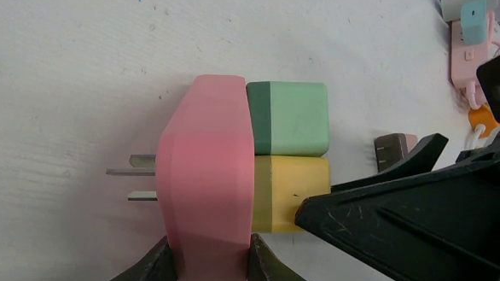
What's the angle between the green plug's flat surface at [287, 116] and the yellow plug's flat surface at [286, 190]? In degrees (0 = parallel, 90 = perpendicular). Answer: 2 degrees.
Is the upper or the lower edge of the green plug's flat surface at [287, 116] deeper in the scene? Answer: The upper edge.
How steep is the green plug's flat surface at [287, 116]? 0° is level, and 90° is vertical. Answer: 32 degrees.
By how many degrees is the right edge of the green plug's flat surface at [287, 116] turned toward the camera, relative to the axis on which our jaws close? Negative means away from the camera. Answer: -3
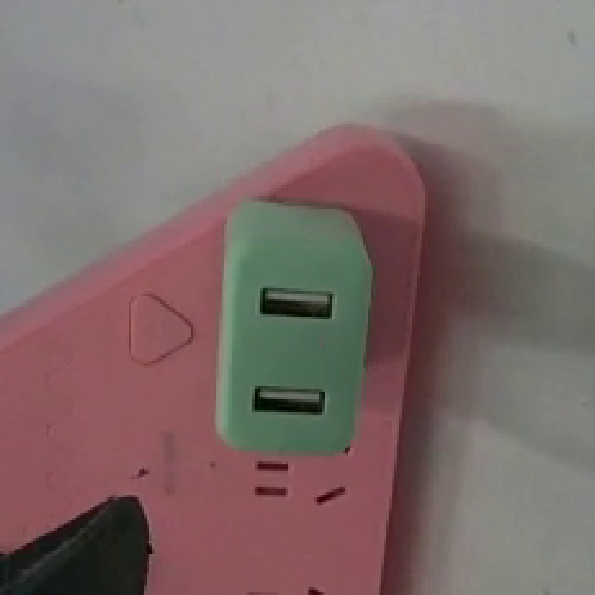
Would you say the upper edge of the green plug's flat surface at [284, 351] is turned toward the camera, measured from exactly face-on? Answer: Yes.
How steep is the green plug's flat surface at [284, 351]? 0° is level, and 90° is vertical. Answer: 55 degrees.
